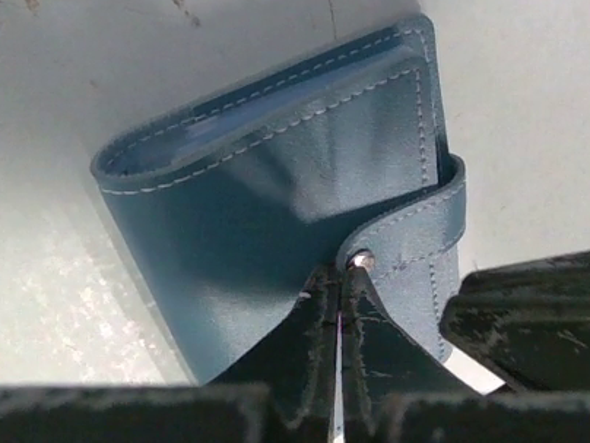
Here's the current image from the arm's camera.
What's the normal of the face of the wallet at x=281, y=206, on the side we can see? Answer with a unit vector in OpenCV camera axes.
x=0.41, y=0.48, z=-0.77
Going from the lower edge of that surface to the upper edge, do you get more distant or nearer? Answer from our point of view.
Nearer
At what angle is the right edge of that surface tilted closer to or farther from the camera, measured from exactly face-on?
Farther by 26°
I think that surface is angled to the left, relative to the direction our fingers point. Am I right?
No
